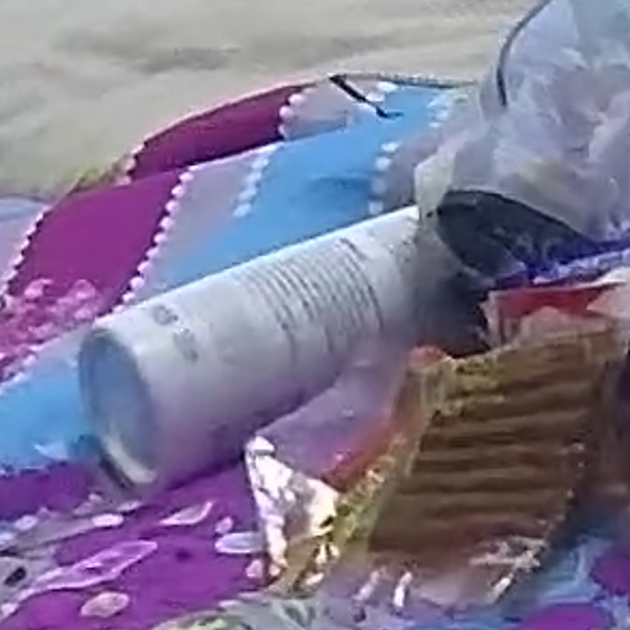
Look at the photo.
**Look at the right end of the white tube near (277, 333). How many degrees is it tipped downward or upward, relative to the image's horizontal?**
Up by 27°.

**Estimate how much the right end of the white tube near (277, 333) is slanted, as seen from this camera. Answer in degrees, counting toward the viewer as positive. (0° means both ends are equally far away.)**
-24

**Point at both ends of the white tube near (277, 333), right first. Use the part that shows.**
(470, 243) and (89, 434)

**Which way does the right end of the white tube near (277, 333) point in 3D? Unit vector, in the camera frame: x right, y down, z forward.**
[0.82, -0.39, 0.42]

